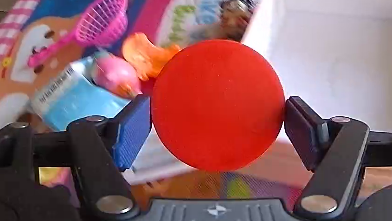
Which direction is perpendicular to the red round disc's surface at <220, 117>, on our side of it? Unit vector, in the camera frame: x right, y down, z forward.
x=-0.05, y=0.15, z=-0.99
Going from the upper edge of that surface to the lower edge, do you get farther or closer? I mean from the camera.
Farther
